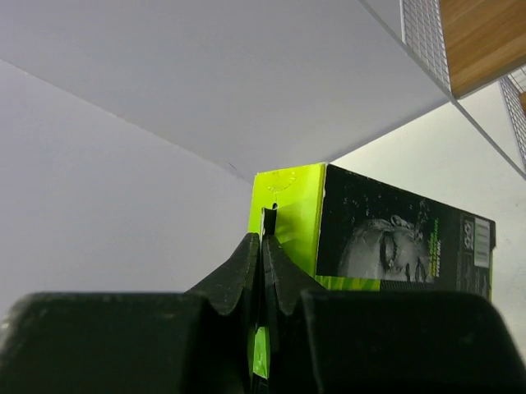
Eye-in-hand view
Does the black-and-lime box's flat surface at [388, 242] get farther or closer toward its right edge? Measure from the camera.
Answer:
Farther
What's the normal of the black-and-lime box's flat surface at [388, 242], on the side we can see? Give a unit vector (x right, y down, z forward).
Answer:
[0.54, -0.09, -0.84]
